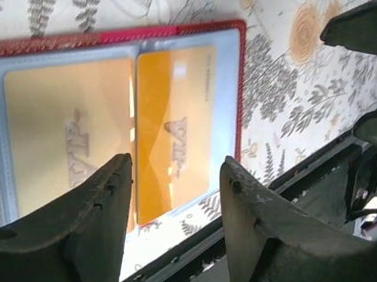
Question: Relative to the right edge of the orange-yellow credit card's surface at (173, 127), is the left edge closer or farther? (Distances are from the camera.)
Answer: closer

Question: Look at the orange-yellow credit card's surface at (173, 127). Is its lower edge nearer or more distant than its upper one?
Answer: more distant

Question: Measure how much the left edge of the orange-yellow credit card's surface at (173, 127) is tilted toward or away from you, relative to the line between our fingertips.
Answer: toward by 44 deg

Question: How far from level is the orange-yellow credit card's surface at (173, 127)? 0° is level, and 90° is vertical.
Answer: 0 deg

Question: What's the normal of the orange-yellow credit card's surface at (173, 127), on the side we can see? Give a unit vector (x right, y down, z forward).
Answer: (0.72, 0.29, -0.64)

